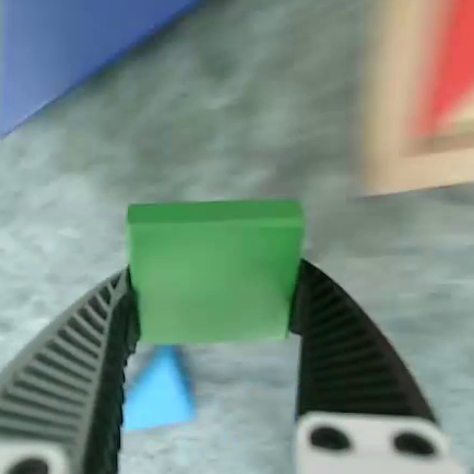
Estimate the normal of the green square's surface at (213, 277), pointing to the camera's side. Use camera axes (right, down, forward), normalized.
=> x=0.08, y=0.59, z=-0.80
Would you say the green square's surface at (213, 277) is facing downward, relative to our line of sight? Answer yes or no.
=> yes
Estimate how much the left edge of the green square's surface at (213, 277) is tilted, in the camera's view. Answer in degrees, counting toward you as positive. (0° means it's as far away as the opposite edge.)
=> 3
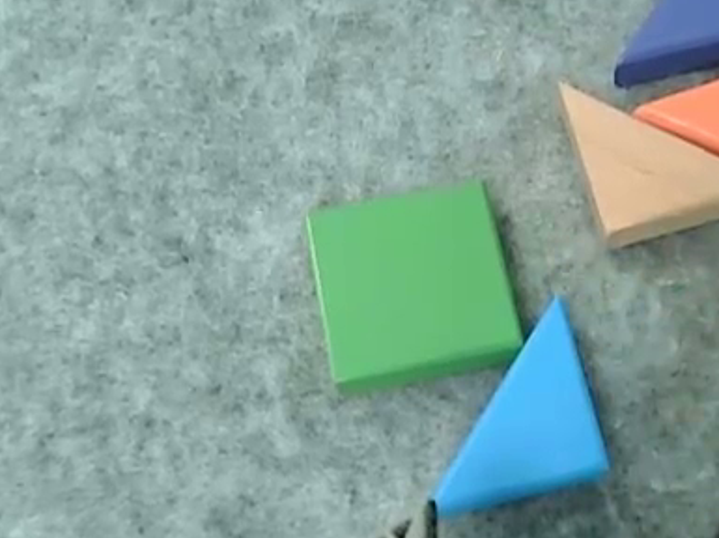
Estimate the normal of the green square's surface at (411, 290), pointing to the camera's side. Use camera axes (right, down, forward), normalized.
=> x=-0.13, y=-0.40, z=-0.91
